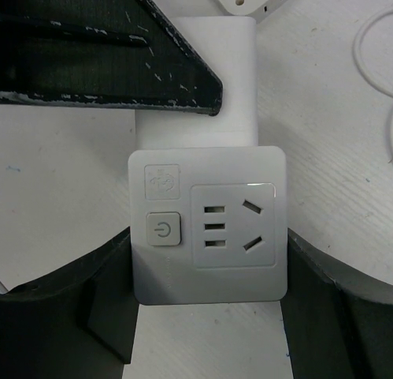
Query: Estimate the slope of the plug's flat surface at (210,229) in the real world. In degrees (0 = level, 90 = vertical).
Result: 15°.
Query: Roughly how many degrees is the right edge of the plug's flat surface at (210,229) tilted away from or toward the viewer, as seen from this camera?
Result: 1° toward the viewer.
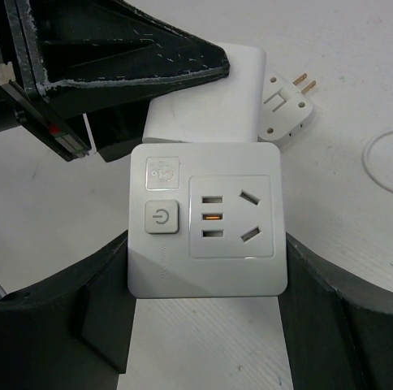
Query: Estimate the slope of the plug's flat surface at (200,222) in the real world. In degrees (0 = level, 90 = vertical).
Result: 21°.
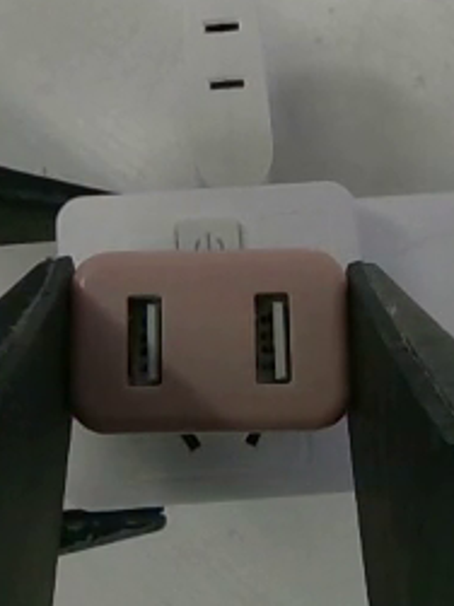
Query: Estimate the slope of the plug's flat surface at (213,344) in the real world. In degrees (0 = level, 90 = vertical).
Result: 26°.
